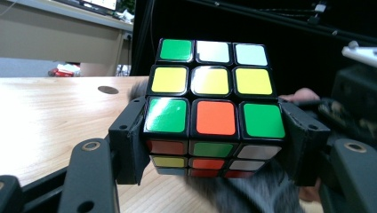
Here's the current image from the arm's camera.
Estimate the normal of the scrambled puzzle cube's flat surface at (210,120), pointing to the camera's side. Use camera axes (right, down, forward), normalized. [-0.01, -0.51, -0.86]
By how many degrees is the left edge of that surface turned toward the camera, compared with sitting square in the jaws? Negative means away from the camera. 0
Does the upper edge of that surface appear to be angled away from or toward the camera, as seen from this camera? away
